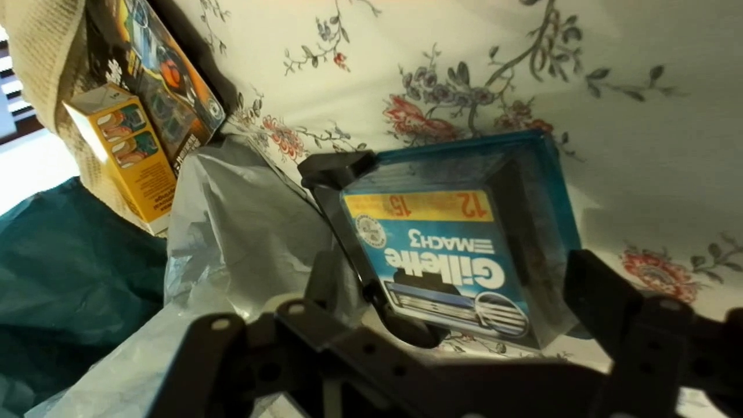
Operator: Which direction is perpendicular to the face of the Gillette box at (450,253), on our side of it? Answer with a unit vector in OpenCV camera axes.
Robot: [-0.63, 0.52, -0.57]
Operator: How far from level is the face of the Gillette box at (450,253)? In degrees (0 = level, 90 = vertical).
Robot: 5°
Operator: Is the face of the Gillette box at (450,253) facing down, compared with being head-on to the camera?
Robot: yes
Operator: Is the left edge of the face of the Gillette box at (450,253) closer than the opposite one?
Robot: no
